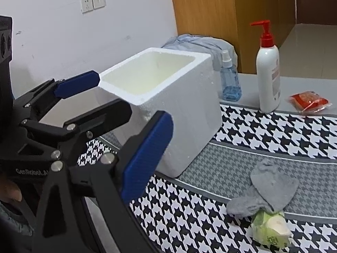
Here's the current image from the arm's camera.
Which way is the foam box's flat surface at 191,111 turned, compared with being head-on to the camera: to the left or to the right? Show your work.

Normal (right, down, forward): [0.69, 0.27, -0.67]
Result: right

